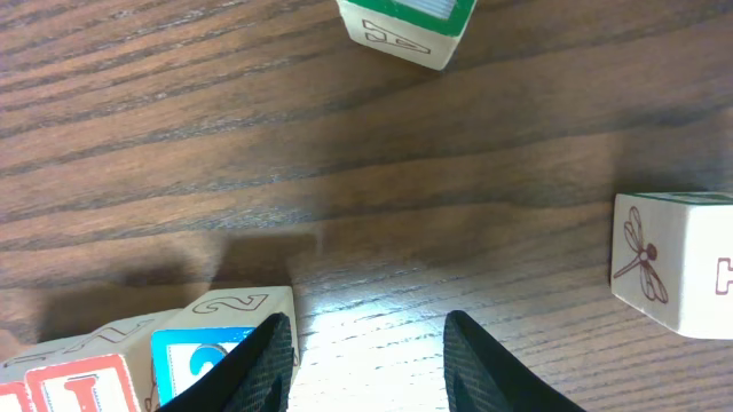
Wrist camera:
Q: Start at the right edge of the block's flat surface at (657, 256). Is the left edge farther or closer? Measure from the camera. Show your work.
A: Normal (right, down, forward): [-1.00, 0.02, 0.08]
Result: Farther.
